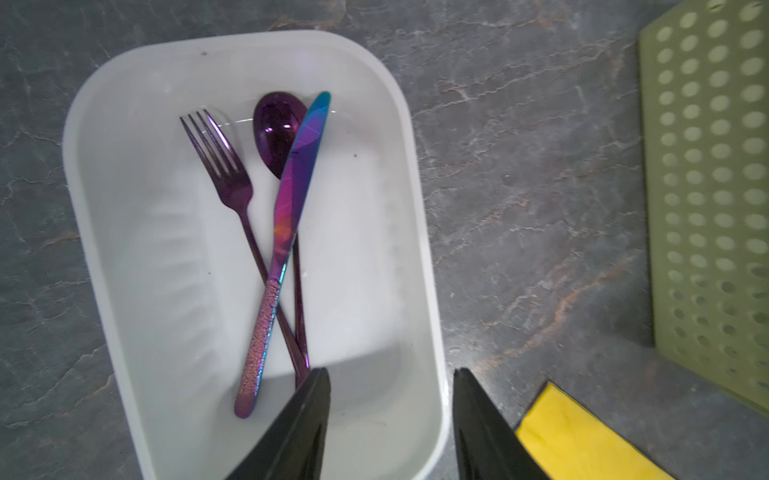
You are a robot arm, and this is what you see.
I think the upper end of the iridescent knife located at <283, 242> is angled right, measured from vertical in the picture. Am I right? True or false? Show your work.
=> Ends: upper <318, 88>; lower <243, 417>
Result: True
